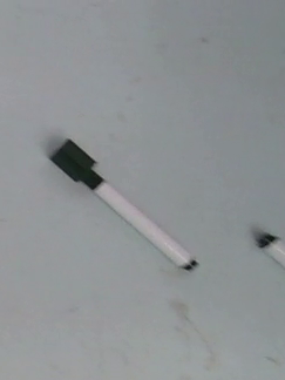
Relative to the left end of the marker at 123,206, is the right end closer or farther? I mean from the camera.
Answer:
Farther.
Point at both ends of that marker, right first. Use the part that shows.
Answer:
194,268 and 57,149
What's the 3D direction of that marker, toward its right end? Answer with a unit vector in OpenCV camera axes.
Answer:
(0.70, 0.69, 0.16)
